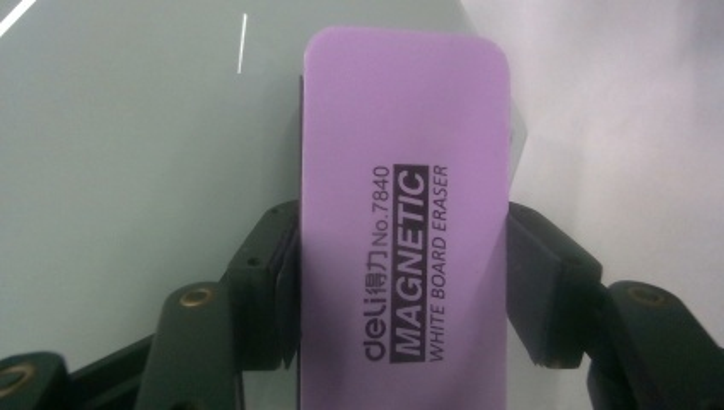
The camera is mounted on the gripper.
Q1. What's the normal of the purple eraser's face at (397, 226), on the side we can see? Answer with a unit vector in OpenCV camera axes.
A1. [0.09, -0.04, -0.99]

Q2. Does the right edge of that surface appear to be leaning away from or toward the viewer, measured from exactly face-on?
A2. away

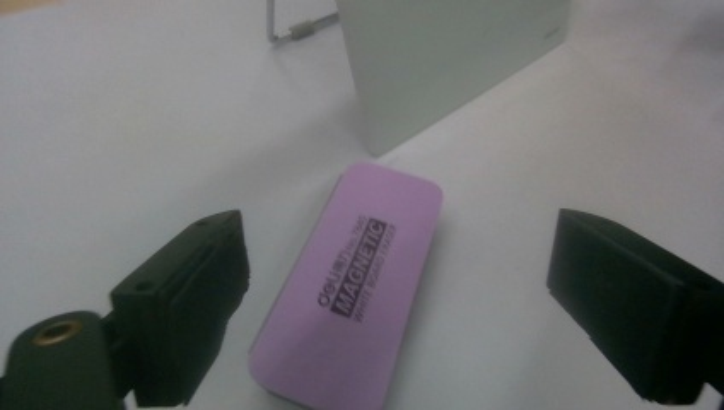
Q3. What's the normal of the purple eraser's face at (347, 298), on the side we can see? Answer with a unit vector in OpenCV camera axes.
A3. [0.06, -0.56, -0.82]

